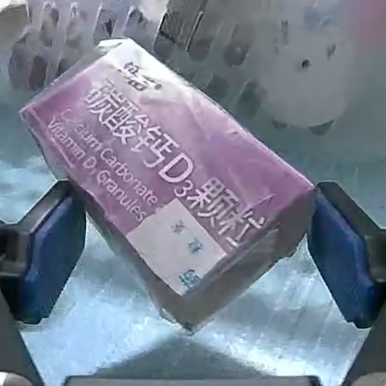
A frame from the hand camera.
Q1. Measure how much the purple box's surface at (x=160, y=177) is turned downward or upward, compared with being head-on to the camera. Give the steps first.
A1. Normal (right, down, forward): (-0.19, -0.50, -0.84)
Result: up by 32 deg

